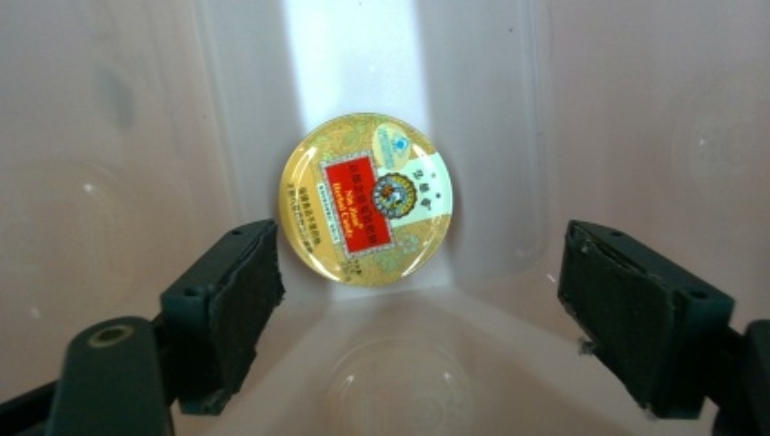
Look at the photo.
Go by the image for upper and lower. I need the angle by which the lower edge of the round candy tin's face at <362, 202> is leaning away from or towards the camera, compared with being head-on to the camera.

Away from the camera by 6°.

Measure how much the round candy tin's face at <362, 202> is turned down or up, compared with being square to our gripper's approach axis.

Up by 10°.

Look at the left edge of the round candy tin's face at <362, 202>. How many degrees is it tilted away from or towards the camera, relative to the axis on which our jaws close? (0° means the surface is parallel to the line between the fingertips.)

Towards the camera by 1°.

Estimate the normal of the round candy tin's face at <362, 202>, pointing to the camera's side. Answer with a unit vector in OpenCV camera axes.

[0.03, 0.14, -0.99]

